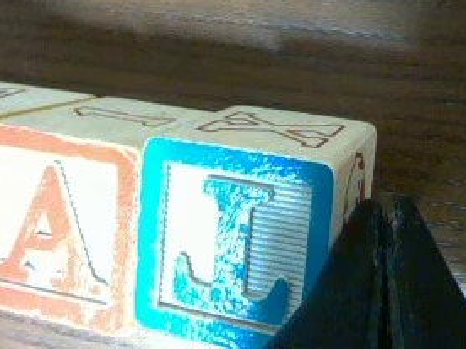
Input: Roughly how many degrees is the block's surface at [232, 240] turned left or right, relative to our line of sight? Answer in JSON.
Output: {"direction": "left", "degrees": 25}
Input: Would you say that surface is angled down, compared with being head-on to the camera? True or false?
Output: true
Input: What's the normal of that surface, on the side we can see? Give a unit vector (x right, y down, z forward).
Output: [-0.41, 0.23, -0.88]
